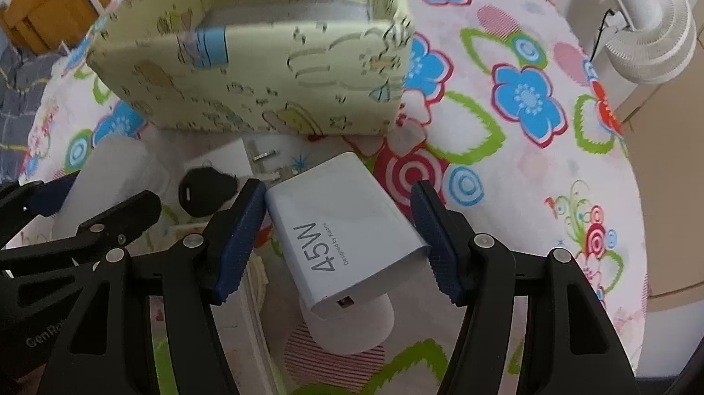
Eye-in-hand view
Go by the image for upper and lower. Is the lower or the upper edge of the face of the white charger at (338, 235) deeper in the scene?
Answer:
upper
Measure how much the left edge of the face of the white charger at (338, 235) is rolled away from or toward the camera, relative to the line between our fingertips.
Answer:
away by 10 deg
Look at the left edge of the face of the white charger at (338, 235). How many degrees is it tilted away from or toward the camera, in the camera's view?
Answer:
away by 11 deg
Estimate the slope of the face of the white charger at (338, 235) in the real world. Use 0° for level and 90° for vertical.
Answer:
21 deg
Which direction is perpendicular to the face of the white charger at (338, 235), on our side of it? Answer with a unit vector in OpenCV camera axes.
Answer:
(-0.14, -0.56, -0.82)
